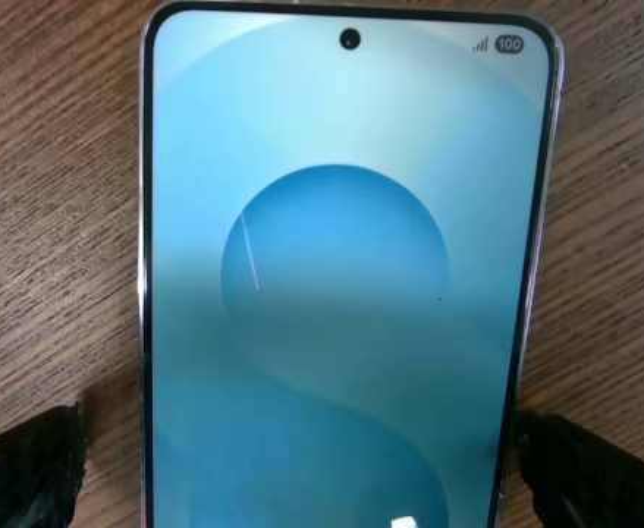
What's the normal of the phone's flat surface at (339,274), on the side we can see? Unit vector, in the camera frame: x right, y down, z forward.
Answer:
x=0.00, y=0.18, z=-0.98
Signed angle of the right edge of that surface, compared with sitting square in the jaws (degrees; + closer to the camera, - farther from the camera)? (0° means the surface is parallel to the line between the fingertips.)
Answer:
1
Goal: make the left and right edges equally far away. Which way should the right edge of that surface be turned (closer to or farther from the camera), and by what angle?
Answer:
Turn it 2° closer to the camera
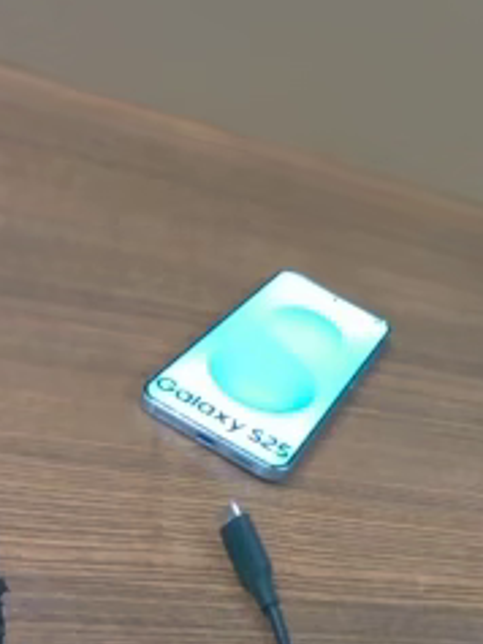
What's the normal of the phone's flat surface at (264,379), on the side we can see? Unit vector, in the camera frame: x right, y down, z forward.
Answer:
x=0.30, y=-0.77, z=-0.56
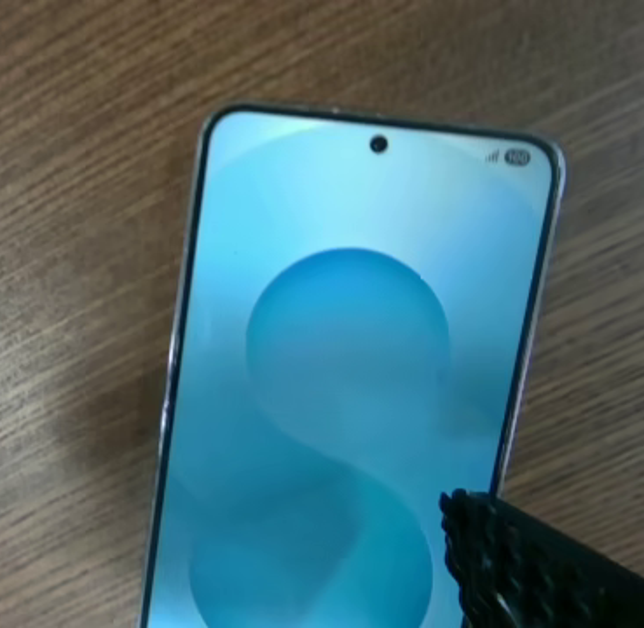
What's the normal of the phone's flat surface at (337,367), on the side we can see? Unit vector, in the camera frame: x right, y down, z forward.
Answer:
x=0.11, y=0.12, z=-0.99
